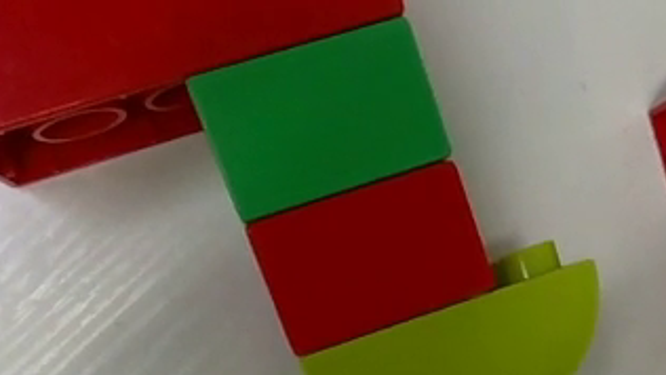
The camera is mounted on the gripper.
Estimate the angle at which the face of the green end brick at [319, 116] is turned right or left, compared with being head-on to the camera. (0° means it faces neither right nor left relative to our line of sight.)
1 deg right

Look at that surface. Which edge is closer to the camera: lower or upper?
lower

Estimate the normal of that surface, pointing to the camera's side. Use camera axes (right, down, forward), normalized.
(0.03, -0.15, -0.99)

